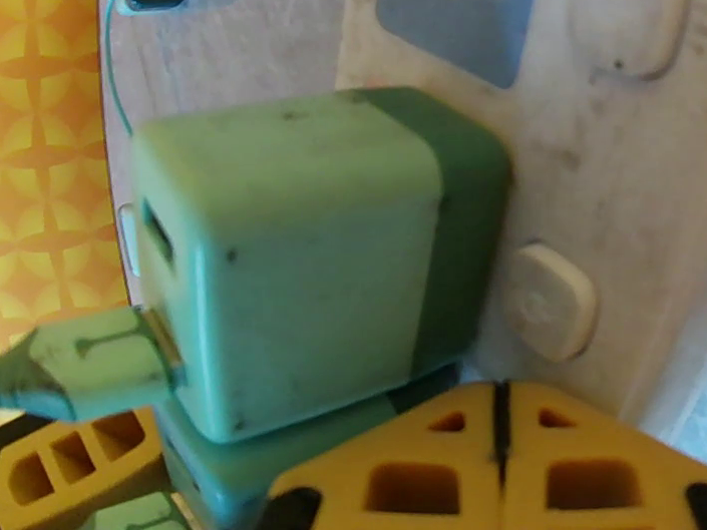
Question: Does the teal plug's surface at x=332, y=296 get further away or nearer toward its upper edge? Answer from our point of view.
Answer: nearer

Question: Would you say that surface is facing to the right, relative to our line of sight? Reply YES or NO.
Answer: YES

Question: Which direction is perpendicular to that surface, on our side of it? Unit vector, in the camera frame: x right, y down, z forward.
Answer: (0.46, 0.54, -0.70)

